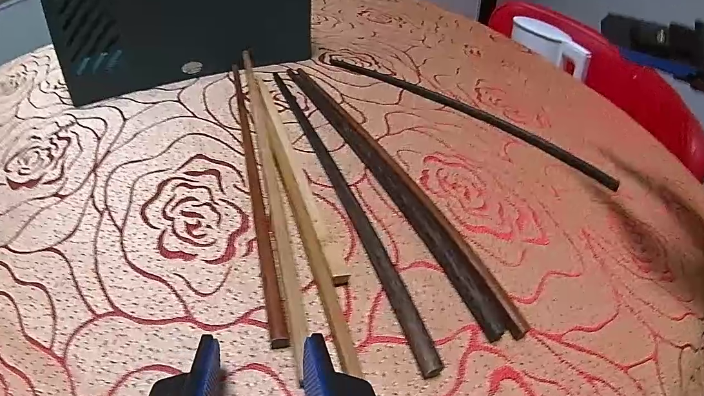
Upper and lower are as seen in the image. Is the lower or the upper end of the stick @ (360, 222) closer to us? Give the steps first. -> Ends: lower (435, 375); upper (274, 74)
Axis, upper to lower (right, down, forward): [0.36, 0.64, -0.69]
Result: the lower end
